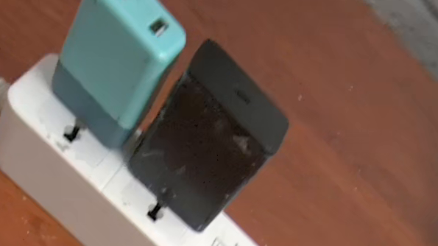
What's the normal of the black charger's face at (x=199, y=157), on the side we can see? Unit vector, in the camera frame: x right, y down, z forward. x=-0.21, y=0.33, z=-0.92
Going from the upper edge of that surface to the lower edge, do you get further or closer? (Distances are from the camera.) further
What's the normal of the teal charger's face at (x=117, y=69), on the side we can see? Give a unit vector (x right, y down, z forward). x=-0.25, y=0.29, z=-0.92
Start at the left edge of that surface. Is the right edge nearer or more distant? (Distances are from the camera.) nearer
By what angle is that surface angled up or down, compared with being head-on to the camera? down by 15 deg
